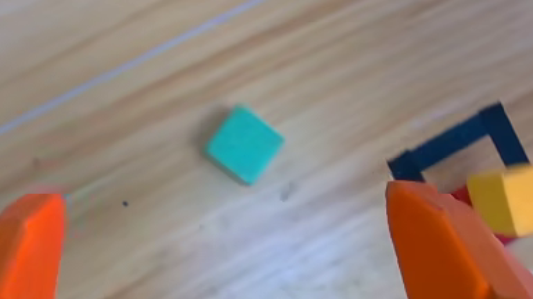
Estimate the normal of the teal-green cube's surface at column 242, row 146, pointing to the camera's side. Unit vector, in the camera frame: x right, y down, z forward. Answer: x=0.19, y=-0.06, z=-0.98
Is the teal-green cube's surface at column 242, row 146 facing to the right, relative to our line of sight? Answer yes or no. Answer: yes
